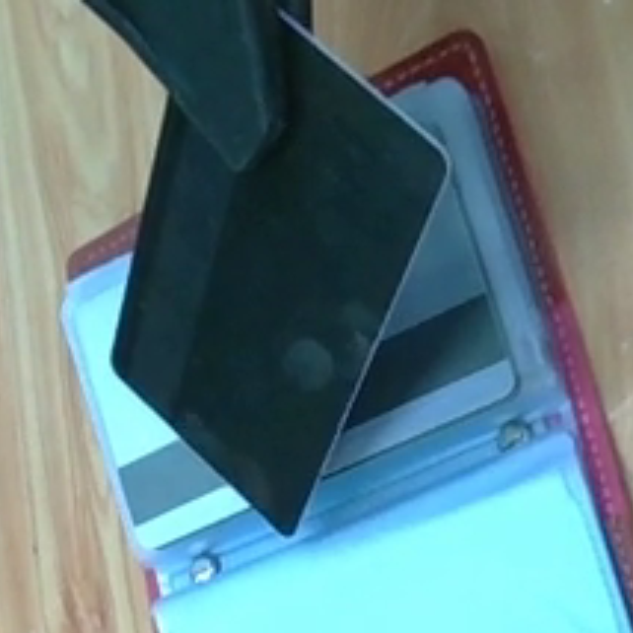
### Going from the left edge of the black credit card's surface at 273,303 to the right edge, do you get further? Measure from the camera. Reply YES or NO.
NO

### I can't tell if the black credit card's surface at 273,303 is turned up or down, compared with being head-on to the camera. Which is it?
down

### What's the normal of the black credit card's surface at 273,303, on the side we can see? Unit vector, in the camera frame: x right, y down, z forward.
(-0.57, 0.26, -0.78)

